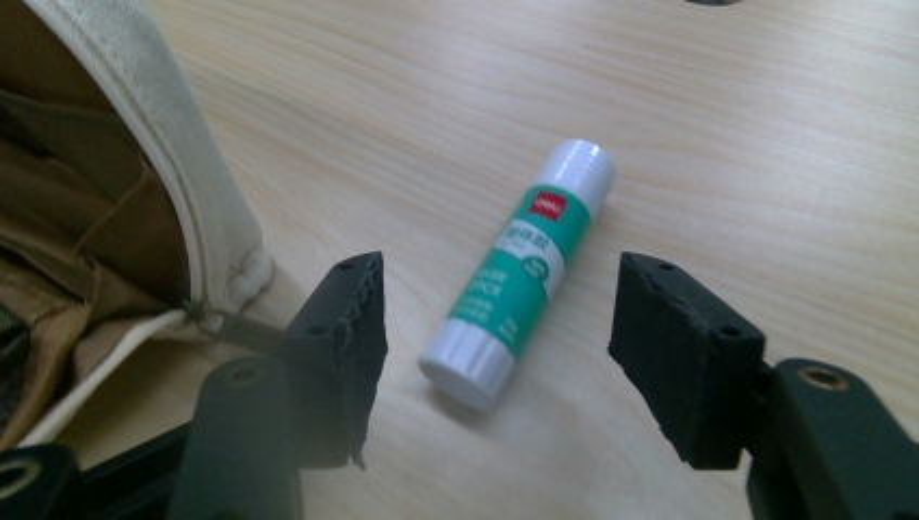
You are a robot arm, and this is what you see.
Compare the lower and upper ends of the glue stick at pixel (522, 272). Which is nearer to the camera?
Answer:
Lower.
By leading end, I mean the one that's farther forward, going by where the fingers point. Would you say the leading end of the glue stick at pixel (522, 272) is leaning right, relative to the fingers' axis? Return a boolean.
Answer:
True
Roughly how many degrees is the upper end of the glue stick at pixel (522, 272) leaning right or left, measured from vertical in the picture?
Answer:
Right by 30°.
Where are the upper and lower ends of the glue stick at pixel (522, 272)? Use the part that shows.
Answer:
(596, 145) and (449, 394)
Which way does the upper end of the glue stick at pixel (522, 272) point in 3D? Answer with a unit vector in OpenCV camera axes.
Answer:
x=0.50, y=-0.75, z=0.43
